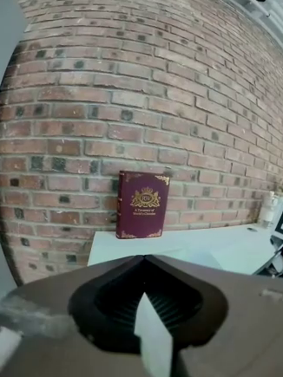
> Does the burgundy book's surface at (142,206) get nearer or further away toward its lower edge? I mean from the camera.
Further away.
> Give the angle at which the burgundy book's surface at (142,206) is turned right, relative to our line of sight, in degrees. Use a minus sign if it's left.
17
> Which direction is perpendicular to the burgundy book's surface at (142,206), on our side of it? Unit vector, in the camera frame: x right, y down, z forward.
x=0.27, y=0.17, z=-0.95
